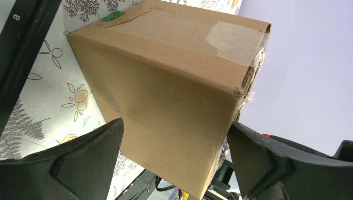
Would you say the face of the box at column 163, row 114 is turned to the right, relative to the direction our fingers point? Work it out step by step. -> Normal (right, down, forward): (-0.48, 0.61, -0.63)
Fingers: (0.00, -0.76, 0.65)
Result: no
